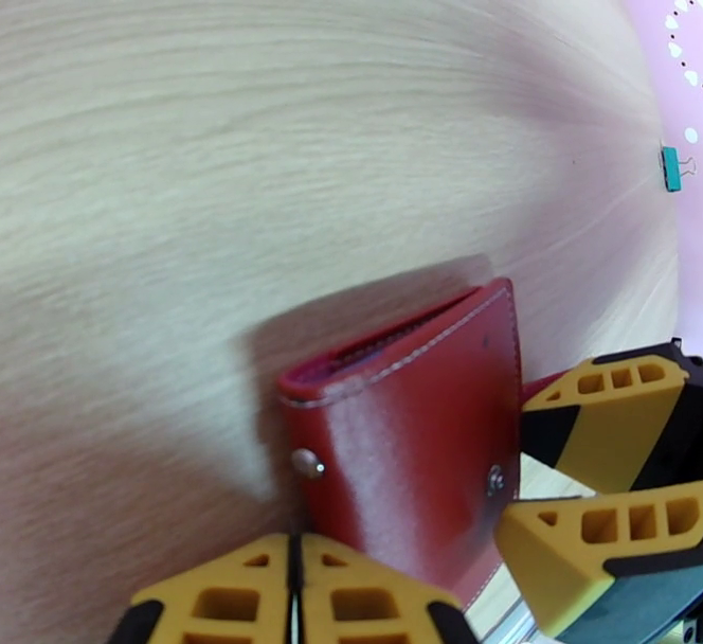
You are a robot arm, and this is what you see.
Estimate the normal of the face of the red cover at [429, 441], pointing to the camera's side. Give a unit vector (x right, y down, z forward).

[0.66, 0.03, -0.75]

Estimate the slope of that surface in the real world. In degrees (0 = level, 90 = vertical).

5 degrees

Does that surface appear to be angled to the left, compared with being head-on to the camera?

nope

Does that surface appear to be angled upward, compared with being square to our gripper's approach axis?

yep

